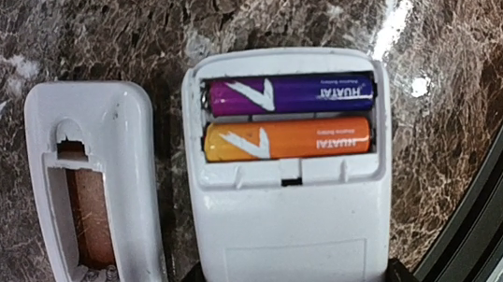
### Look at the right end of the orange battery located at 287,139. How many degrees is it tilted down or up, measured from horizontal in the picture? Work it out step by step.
Ends: right 370,133; left 203,144
Result: Up by 4°.

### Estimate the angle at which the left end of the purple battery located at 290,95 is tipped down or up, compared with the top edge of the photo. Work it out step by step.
Ends: left 207,98; right 373,92
Result: Down by 2°.

